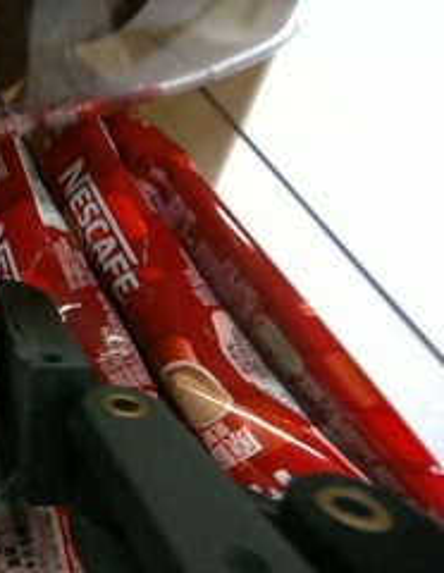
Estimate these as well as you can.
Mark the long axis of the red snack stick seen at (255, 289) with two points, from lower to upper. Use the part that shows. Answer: (441, 524) and (116, 111)
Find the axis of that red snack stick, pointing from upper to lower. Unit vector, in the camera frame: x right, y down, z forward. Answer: [0.52, 0.80, -0.30]
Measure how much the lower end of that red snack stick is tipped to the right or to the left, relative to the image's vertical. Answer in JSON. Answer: {"direction": "right", "degrees": 38}
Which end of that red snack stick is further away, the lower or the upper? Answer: upper
